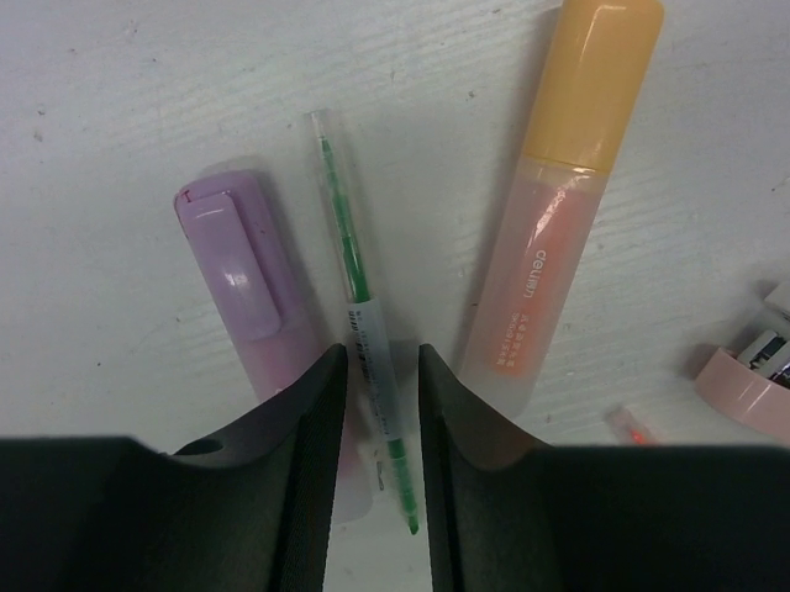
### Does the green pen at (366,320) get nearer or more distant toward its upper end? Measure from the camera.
nearer

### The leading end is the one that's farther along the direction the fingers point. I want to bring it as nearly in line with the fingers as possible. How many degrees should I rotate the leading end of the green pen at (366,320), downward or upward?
turn it 58° downward

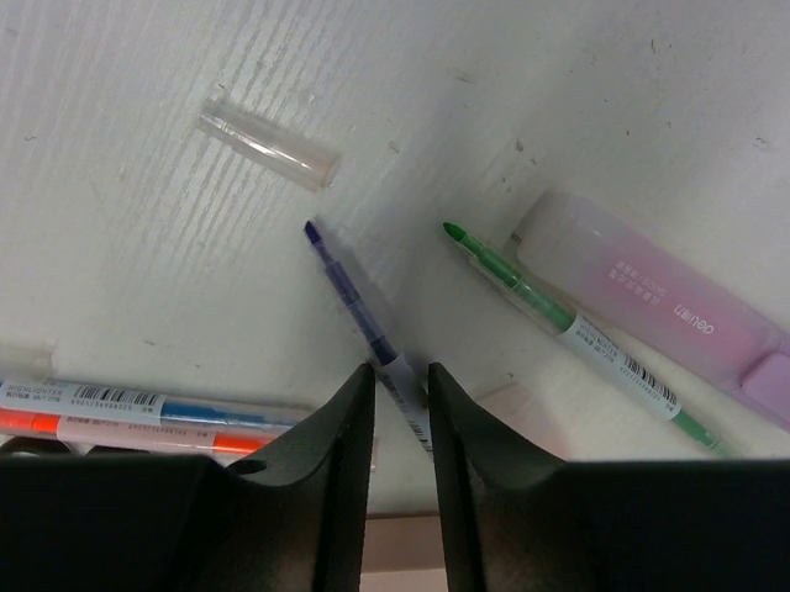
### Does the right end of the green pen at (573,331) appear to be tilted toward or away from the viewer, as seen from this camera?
away from the viewer

